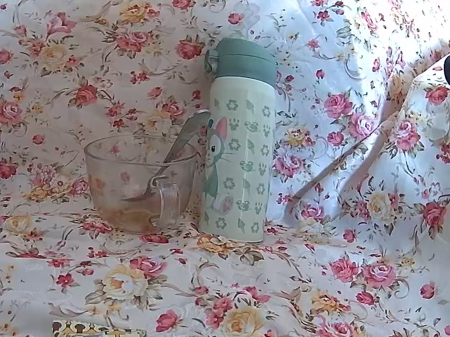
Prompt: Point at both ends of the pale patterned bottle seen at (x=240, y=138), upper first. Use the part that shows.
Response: (x=244, y=39) and (x=229, y=239)

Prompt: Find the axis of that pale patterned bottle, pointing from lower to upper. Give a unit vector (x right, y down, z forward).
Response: [0.12, -0.99, 0.01]

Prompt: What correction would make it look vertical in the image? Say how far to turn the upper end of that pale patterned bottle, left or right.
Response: Turn it 4 degrees left.

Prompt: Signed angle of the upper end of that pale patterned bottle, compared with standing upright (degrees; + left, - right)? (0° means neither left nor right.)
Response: 1

